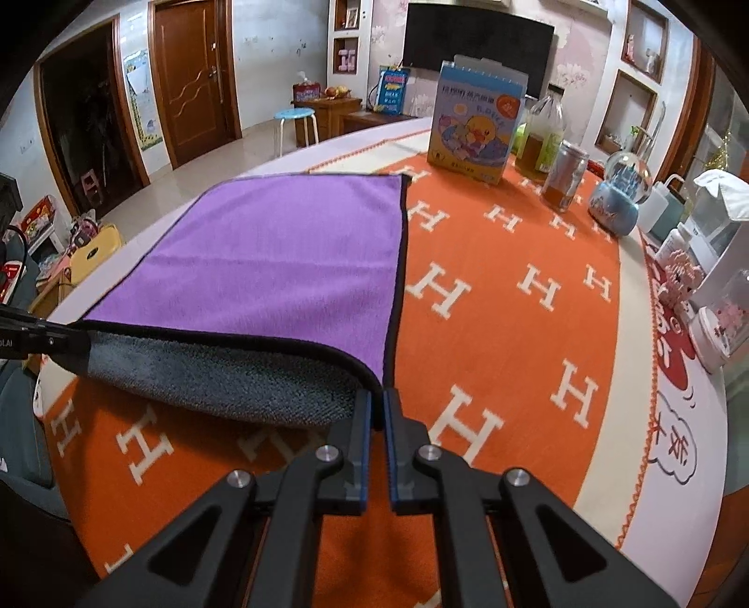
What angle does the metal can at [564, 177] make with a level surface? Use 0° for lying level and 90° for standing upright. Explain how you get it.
Ends: upper [574, 144]; lower [552, 209]
Axis, lower to upper (right, down, forward): (0.04, -0.69, -0.72)
Up: (0.07, -0.63, -0.77)
Result: 85°
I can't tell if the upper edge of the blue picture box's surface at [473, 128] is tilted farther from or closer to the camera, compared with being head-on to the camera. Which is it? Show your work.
Normal (right, down, forward): (-0.48, 0.65, -0.59)
Result: Closer
